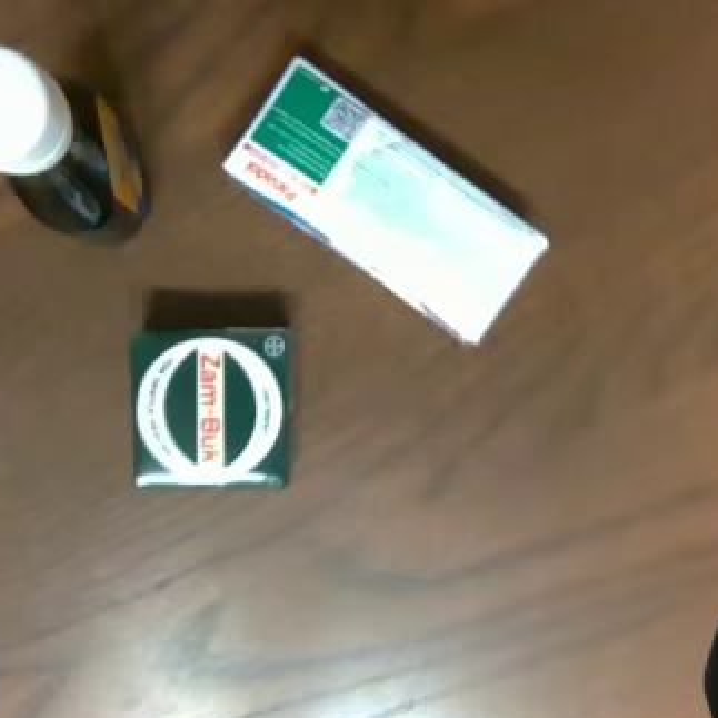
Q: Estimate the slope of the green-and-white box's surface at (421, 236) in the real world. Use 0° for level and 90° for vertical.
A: 5°
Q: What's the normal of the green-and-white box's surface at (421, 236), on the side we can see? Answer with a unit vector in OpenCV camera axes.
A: x=0.05, y=0.13, z=-0.99
